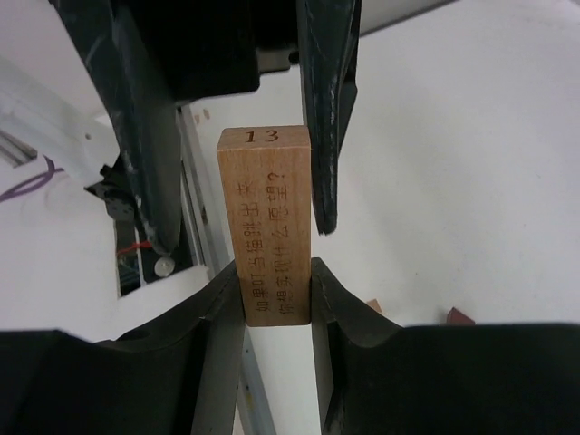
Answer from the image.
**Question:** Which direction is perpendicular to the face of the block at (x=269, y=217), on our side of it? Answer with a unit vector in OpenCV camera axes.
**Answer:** [0.01, 0.58, -0.82]

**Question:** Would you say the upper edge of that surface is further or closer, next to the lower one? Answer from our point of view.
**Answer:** closer

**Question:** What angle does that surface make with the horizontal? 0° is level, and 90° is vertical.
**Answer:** 66°

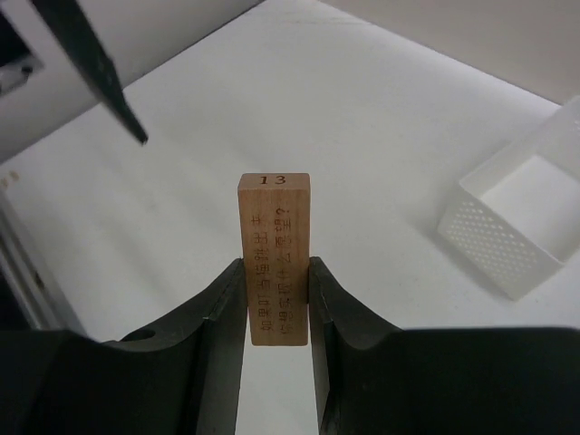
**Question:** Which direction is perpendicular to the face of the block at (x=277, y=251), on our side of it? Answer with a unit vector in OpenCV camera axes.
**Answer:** [0.01, 0.40, -0.92]

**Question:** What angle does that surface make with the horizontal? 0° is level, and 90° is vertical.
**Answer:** 55°

